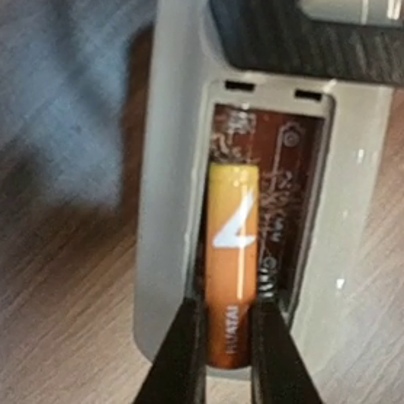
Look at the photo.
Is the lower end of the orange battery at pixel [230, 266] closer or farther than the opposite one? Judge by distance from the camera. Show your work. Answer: Ends: lower [227, 368]; upper [233, 164]
Axis, upper to lower (right, down, forward): x=-0.02, y=0.99, z=0.15
Result: Farther.
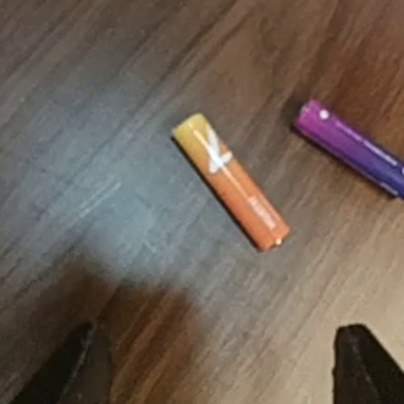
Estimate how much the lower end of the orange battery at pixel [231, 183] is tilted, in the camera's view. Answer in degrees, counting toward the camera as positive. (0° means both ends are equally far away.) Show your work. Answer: Ends: lower [278, 244]; upper [184, 120]
Axis, upper to lower (right, down, forward): x=0.60, y=0.80, z=-0.02
Result: 1
